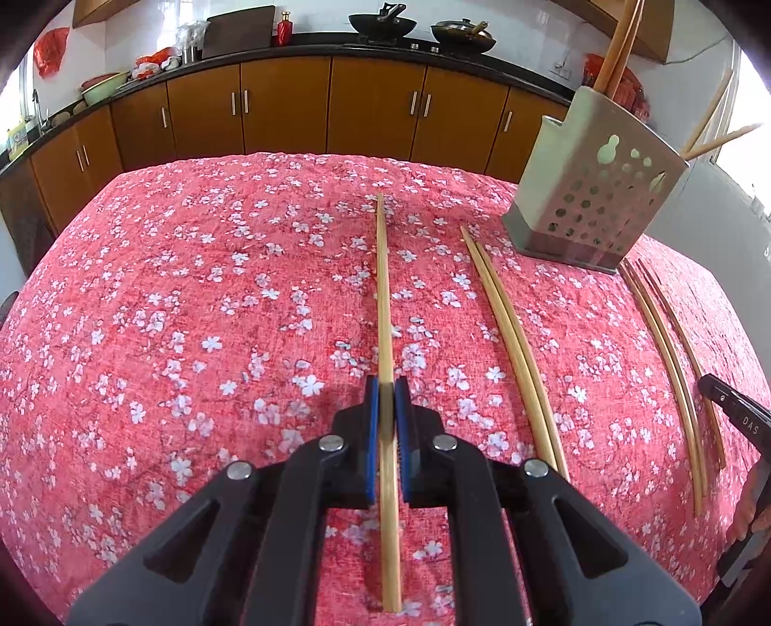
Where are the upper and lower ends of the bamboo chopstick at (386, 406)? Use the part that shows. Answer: (380, 193) and (392, 613)
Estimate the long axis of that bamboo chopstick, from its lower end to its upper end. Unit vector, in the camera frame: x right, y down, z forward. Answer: [-0.02, -0.79, 0.61]
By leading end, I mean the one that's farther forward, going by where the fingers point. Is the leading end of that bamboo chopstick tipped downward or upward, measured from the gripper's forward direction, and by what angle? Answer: 37 degrees upward
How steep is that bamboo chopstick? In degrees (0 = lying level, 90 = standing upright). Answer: 1 degree
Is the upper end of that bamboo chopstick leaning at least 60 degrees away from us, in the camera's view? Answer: no
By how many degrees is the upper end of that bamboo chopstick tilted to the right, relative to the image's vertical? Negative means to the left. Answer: -2
